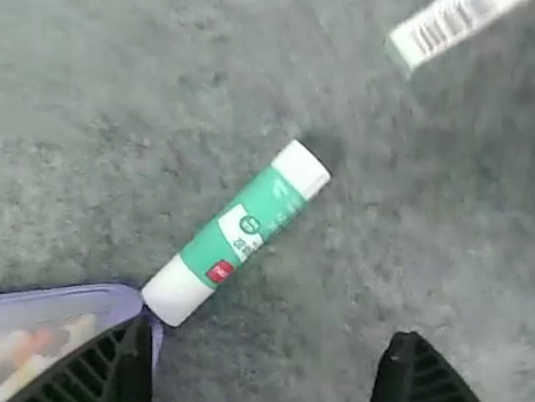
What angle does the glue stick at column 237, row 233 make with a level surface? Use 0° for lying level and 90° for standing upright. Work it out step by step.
Ends: right column 320, row 153; left column 155, row 312
Axis, left to right (right, down, forward): x=0.72, y=-0.70, z=0.01
Up: x=-0.17, y=-0.17, z=-0.97
Result: 1°
